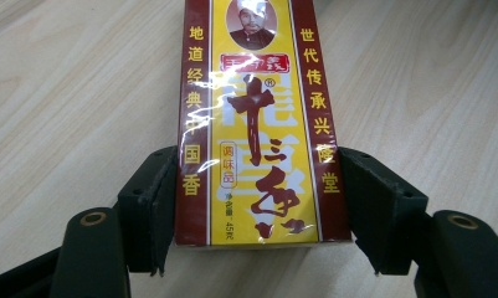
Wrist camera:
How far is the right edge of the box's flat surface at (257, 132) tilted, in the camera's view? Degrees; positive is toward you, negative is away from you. -7
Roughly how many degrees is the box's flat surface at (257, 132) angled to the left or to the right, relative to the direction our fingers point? 3° to the right
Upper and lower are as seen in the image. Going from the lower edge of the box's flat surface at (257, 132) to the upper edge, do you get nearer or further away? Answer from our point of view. Further away
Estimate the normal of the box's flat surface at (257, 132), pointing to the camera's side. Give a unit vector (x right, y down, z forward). [0.09, -0.35, -0.93]
